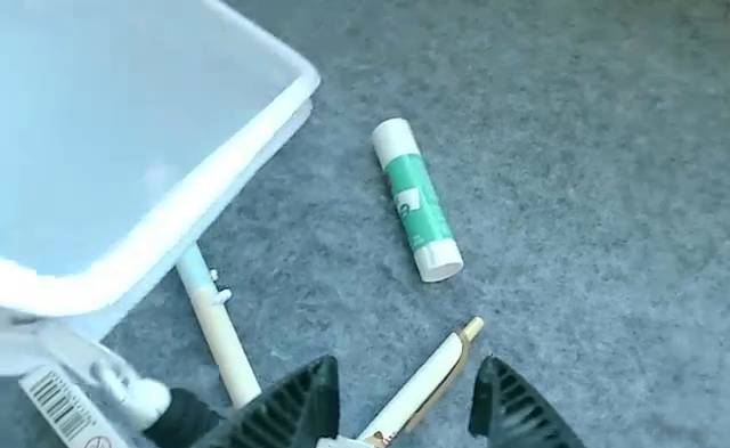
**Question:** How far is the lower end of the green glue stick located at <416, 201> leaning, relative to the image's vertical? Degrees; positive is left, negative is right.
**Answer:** -20

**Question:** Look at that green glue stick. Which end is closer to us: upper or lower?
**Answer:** the lower end

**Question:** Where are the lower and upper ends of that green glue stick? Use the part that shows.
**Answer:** <444, 279> and <386, 120>

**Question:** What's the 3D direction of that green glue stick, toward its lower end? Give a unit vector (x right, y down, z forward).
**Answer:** (0.27, 0.85, -0.45)

